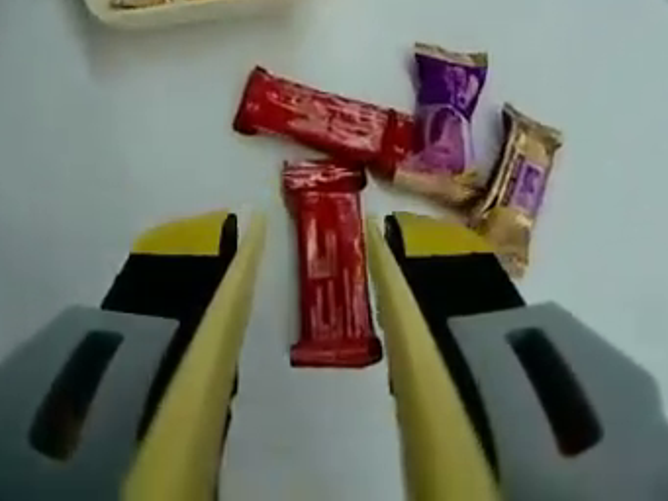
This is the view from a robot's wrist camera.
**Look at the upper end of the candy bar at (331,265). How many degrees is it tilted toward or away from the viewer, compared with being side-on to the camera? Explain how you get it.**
Ends: upper (318,160); lower (345,369)
Axis, lower to upper (right, down, forward): (-0.12, -0.98, 0.12)
Result: 5° away.

